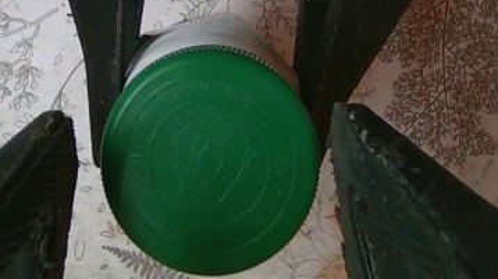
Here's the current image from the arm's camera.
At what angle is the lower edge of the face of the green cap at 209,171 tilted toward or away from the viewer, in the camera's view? 17 deg away
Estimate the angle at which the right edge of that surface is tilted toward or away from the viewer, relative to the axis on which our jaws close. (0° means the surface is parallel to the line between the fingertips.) 1 deg toward
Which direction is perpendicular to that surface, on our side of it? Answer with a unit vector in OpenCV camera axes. [0.06, 0.25, -0.97]
